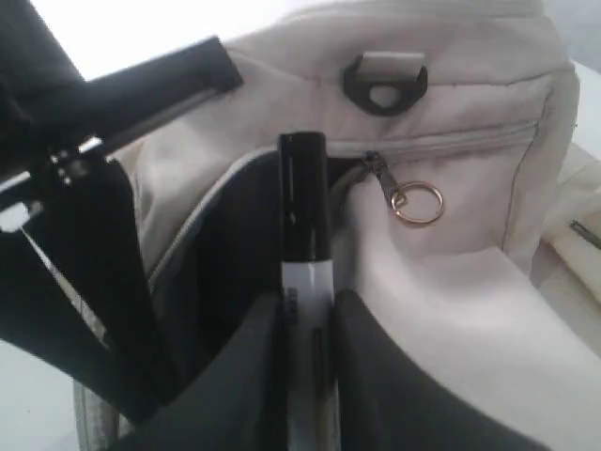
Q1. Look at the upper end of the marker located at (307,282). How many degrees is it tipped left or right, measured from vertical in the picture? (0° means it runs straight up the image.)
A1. 0°

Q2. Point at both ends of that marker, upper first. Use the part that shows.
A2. (306,132) and (309,450)

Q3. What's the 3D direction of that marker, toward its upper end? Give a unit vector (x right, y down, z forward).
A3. x=-0.01, y=-1.00, z=0.05

